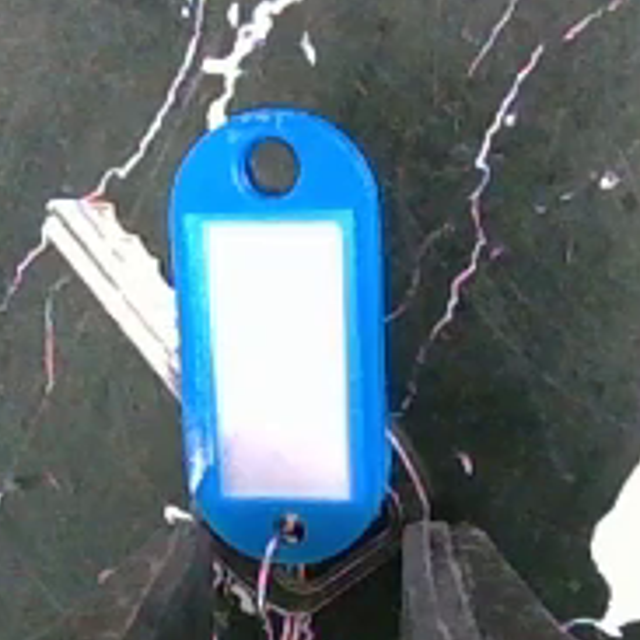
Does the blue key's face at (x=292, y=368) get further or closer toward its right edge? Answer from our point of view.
Closer
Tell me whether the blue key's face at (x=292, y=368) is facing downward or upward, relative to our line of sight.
Down
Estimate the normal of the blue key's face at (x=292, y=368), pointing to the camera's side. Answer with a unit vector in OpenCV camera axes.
[-0.12, 0.29, -0.95]
